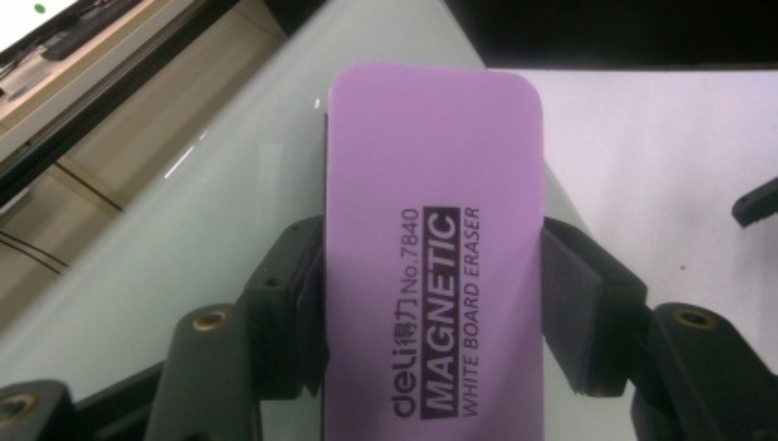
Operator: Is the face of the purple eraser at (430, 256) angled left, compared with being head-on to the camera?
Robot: No.
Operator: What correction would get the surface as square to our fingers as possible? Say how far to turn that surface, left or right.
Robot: Turn it left by 7°.
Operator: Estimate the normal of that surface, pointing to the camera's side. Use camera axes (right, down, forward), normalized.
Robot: (0.12, -0.06, -0.99)
